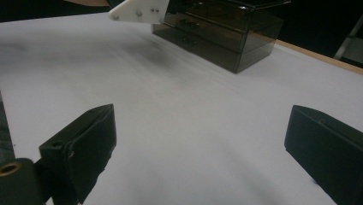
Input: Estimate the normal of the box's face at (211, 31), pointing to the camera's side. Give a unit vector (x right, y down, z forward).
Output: x=-0.72, y=0.38, z=-0.58
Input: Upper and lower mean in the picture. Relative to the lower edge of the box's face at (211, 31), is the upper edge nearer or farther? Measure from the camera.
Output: Nearer
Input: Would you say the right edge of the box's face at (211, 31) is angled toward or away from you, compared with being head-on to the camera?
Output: Toward me
